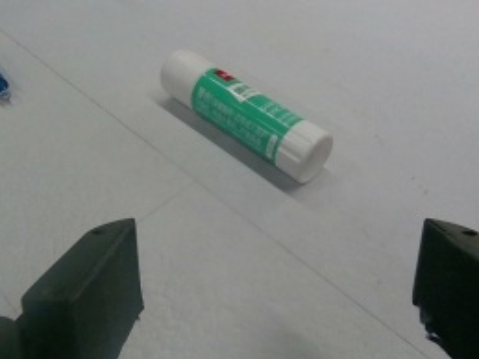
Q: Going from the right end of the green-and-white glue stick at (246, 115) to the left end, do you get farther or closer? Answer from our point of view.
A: farther
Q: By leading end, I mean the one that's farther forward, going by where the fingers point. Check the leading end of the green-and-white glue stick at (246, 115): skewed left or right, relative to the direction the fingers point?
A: left
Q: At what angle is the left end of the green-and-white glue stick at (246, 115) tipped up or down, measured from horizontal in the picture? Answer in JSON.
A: {"direction": "up", "degrees": 34}
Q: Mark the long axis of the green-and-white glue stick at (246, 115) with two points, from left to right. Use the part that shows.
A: (166, 60) and (322, 166)
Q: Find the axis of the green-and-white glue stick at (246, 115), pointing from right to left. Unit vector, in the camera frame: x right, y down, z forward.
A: [-0.71, -0.55, 0.44]
